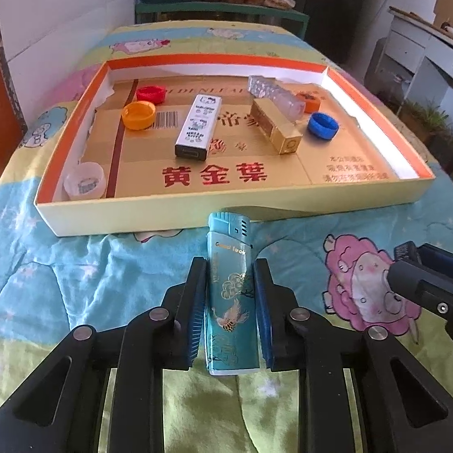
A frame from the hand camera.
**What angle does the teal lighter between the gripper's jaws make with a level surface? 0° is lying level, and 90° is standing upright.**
5 degrees

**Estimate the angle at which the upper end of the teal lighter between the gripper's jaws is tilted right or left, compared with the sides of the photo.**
1 degree left

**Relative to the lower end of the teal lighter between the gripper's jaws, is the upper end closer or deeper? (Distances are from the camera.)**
Deeper

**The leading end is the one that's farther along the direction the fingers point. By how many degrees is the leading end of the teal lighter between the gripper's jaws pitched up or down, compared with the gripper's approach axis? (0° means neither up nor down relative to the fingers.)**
40 degrees up

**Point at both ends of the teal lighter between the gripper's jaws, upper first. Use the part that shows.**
<228, 212> and <230, 374>

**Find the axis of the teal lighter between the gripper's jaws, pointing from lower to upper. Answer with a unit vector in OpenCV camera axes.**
[-0.01, -0.88, 0.48]

